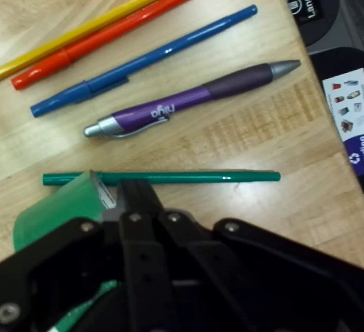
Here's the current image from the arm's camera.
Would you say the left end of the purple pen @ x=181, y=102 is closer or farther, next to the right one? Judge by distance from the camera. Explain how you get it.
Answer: Ends: left x=85, y=137; right x=299, y=59
Axis, right to left (right, down, forward): x=-0.93, y=0.33, z=-0.18
Result: closer
